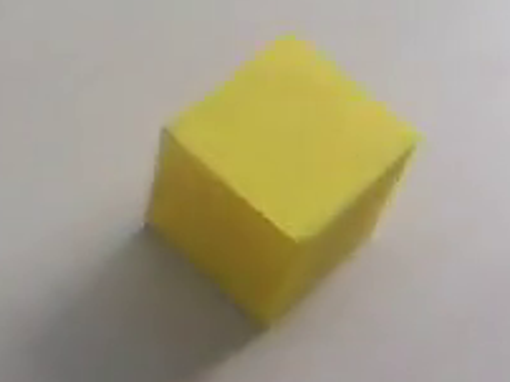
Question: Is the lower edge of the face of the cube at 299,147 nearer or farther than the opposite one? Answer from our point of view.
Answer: Nearer

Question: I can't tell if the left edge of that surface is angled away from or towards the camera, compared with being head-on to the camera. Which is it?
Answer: Towards the camera

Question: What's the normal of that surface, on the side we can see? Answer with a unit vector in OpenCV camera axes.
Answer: x=0.14, y=-0.52, z=-0.84

